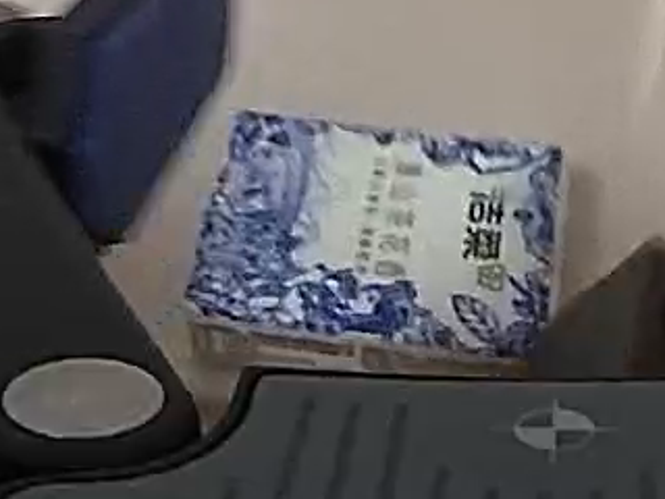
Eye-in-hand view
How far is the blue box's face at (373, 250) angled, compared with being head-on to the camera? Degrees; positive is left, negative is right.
1
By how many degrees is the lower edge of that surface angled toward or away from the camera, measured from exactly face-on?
toward the camera by 33°
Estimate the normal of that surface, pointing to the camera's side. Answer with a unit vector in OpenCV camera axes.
x=-0.03, y=-0.54, z=-0.84
